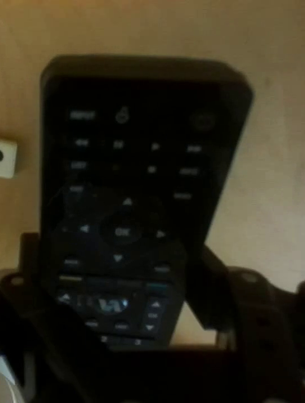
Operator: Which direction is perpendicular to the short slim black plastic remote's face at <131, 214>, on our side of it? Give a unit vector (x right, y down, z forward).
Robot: [0.14, 0.50, -0.85]
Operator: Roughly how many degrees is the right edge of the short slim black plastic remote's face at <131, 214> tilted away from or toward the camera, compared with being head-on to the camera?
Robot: Away by 6°.
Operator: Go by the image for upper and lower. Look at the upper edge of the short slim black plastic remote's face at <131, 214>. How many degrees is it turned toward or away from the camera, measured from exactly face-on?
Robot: Toward by 32°.
